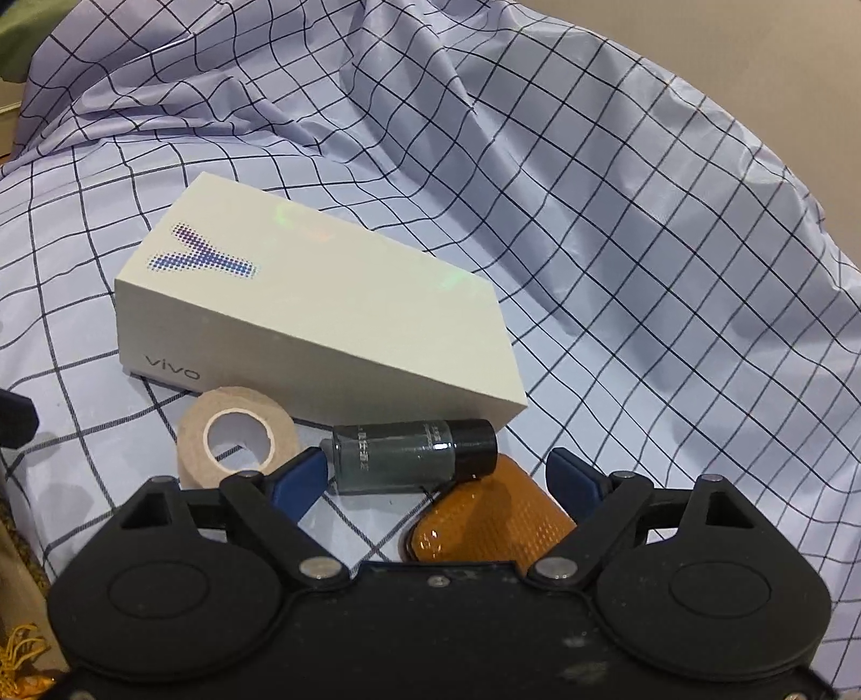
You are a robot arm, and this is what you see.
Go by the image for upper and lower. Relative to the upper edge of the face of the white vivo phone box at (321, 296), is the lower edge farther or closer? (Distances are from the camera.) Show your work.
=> Normal (right, down, forward): (0.50, -0.61, -0.62)
Result: closer
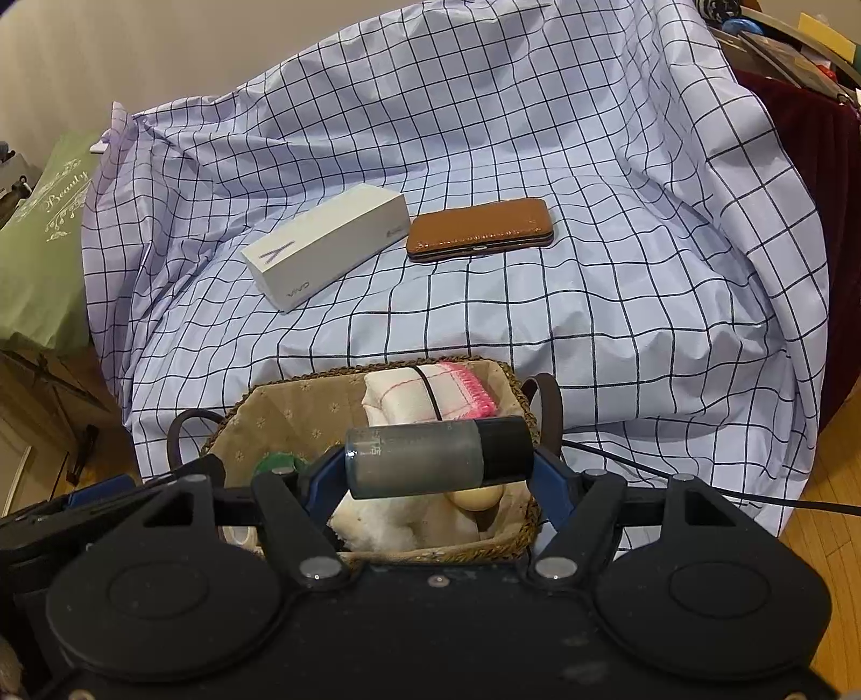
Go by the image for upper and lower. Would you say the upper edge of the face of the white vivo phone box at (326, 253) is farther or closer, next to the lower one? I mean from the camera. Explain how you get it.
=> Normal (right, down, forward): (0.62, 0.42, -0.66)
Result: closer
